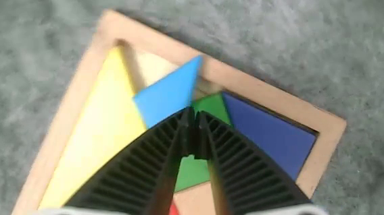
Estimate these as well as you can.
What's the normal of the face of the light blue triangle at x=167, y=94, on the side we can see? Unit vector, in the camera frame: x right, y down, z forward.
x=-0.15, y=0.14, z=-0.98
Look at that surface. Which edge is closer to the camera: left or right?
right
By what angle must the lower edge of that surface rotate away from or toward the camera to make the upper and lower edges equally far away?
turn it toward the camera by 6 degrees
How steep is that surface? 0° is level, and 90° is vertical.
8 degrees
